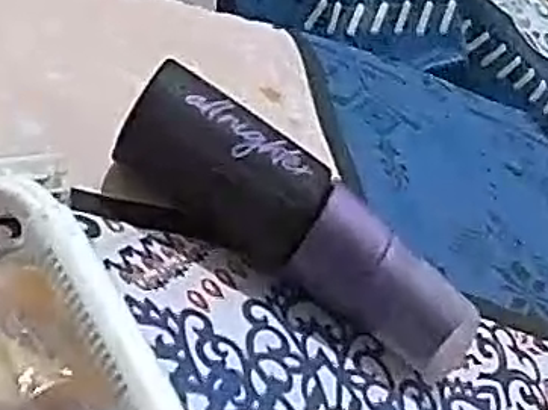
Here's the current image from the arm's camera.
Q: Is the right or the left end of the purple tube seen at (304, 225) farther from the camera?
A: The right end.
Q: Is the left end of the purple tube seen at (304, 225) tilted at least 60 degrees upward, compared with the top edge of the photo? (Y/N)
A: N
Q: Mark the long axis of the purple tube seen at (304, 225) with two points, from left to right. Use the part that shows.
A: (136, 103) and (461, 359)
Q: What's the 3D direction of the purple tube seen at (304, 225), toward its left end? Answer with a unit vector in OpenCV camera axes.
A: (-0.81, -0.57, -0.15)
